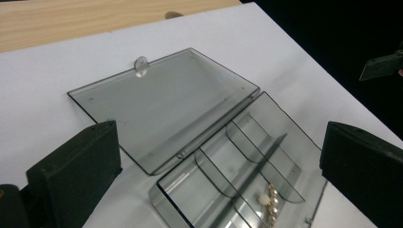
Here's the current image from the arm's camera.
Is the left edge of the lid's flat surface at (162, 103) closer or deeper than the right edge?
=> Closer.
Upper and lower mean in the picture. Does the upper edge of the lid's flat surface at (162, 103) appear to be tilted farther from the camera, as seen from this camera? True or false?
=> True.
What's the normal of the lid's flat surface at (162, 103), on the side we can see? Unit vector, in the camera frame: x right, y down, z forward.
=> x=0.40, y=-0.51, z=-0.76
